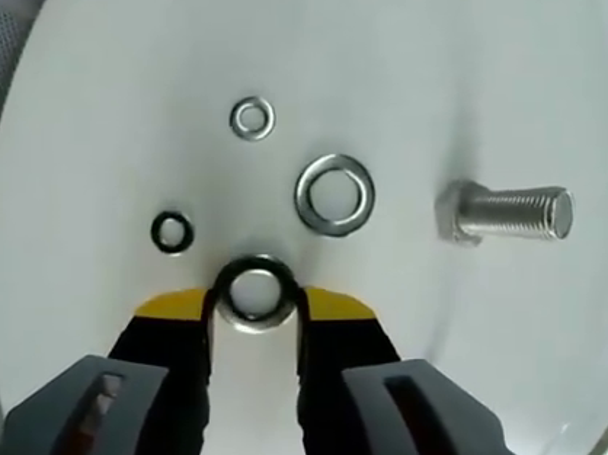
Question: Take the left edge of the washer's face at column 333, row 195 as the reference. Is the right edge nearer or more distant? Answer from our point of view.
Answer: More distant.

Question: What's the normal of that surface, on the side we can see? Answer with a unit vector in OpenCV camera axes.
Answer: (0.17, 0.09, -0.98)

